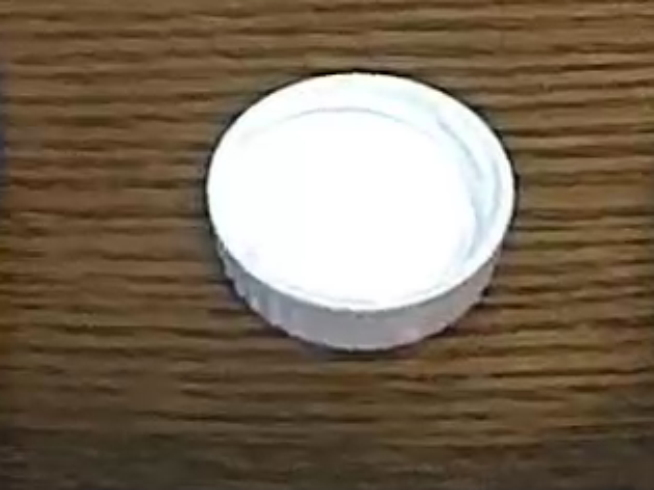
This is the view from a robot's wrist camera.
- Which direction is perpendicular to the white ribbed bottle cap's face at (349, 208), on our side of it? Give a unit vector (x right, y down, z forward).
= (0.02, -0.53, -0.85)
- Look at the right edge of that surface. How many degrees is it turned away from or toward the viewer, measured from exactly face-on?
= Away from the viewer by 2°
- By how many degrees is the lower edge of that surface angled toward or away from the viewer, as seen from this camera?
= Toward the viewer by 33°
